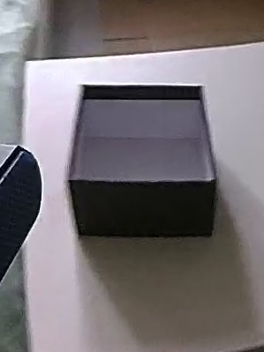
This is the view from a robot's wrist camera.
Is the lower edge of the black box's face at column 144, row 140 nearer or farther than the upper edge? nearer
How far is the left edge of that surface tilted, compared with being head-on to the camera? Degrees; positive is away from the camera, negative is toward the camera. 7
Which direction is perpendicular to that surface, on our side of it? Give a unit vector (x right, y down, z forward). x=-0.09, y=-0.76, z=-0.65
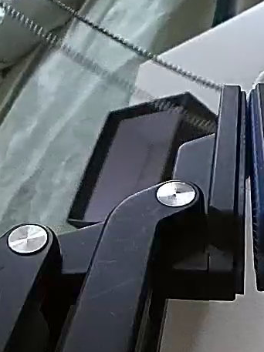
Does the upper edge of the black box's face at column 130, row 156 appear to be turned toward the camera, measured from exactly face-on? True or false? false
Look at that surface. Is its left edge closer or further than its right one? further
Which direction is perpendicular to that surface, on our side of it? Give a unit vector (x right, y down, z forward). x=-0.76, y=-0.47, z=-0.45
